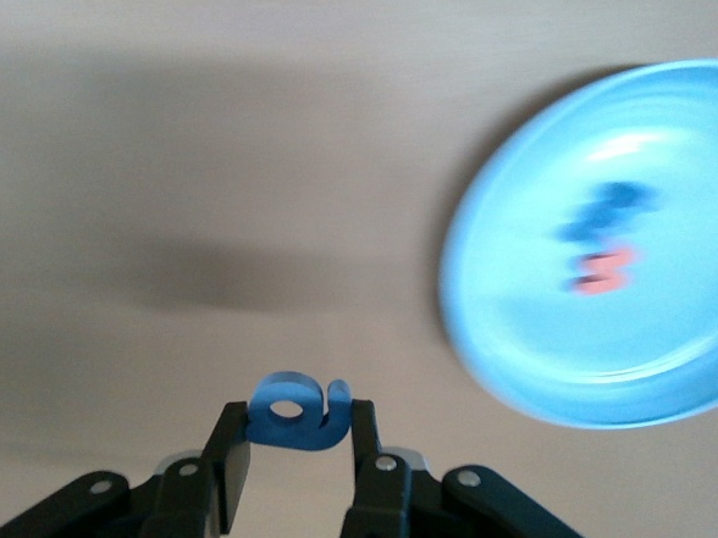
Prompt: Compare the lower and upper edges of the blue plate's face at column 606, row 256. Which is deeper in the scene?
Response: lower

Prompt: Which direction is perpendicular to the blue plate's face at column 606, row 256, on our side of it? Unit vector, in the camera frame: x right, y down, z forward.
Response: (0.04, 0.38, -0.92)

